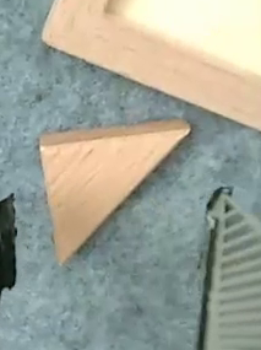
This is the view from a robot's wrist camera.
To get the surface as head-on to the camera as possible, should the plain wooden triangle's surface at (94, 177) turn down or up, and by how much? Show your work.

Normal (right, down, forward): [0.10, 0.50, -0.86]
Result: Turn it 30° up.

